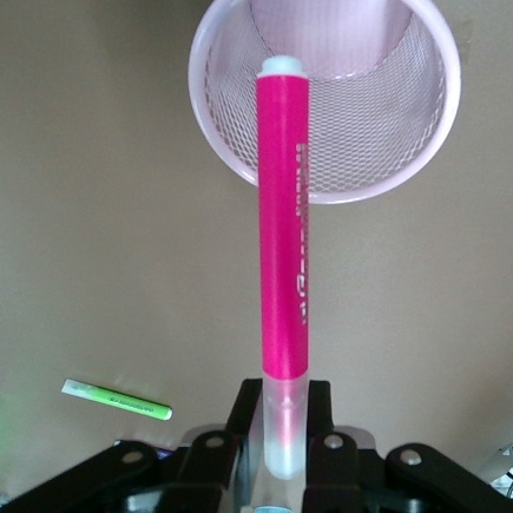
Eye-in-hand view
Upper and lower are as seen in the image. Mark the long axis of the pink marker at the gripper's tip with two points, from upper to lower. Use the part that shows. <280, 57> and <287, 478>
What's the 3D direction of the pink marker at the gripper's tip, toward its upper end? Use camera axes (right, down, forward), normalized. [-0.04, -0.95, -0.32]
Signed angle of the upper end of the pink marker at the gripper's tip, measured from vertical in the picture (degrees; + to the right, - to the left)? -1
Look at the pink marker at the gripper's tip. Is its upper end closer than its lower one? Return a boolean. True
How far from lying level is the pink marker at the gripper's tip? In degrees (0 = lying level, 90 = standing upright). 30 degrees.
